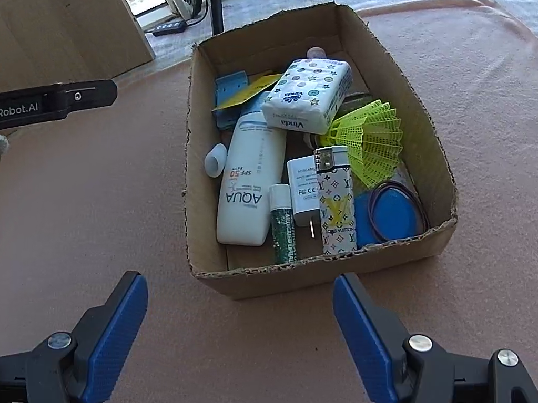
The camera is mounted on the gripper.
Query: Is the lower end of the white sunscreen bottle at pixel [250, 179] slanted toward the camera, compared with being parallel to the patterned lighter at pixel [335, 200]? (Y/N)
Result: Y
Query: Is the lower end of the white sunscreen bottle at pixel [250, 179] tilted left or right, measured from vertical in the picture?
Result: left
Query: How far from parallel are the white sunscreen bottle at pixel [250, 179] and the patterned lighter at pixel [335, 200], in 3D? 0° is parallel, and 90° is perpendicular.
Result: 28°
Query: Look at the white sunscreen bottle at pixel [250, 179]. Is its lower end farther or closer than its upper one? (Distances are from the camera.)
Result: closer
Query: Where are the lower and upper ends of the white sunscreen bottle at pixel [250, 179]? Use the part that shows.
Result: [234, 246] and [265, 112]
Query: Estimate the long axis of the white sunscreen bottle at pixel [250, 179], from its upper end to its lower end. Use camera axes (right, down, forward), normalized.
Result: x=-0.18, y=0.90, z=-0.39
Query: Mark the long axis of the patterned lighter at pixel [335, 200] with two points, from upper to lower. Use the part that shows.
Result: [330, 146] and [339, 254]
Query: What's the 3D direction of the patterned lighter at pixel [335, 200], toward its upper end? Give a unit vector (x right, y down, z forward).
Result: x=-0.09, y=-1.00, z=0.00
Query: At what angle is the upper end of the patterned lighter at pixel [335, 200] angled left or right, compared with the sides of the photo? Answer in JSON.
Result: {"direction": "left", "degrees": 5}
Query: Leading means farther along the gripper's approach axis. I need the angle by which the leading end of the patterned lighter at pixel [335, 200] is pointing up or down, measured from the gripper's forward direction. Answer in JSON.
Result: {"direction": "up", "degrees": 73}
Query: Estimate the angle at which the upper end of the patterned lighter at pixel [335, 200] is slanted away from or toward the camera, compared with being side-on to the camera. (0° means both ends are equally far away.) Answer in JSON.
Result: {"direction": "toward", "degrees": 1}
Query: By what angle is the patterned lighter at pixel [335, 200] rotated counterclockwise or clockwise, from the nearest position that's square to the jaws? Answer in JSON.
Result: {"direction": "counterclockwise", "degrees": 5}
